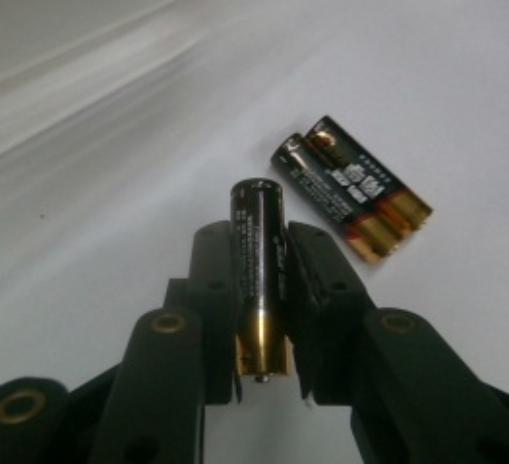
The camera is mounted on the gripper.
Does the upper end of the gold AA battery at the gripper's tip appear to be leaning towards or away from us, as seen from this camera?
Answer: Away
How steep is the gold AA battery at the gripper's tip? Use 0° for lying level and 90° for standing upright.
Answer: 2 deg
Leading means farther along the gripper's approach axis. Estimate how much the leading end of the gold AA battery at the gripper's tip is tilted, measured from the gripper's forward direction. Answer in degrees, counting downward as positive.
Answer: -53
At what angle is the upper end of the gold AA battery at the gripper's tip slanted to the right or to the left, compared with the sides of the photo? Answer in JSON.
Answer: {"direction": "left", "degrees": 2}
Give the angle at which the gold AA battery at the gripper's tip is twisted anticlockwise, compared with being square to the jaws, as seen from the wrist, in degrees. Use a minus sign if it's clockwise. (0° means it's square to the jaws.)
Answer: 0
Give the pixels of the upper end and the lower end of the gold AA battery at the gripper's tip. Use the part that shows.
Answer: (257, 178) and (264, 381)
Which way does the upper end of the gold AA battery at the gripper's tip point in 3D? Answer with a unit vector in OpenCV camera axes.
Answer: (-0.03, -0.94, 0.34)
